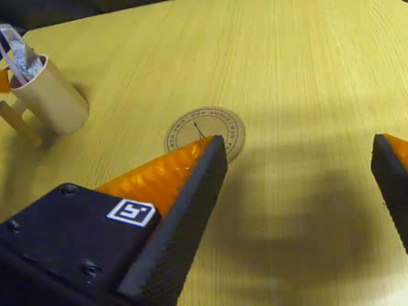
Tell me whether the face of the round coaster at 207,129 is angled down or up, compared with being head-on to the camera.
up
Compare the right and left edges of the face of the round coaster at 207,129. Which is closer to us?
the right edge
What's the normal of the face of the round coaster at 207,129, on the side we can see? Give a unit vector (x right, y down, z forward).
x=-0.39, y=-0.42, z=-0.82
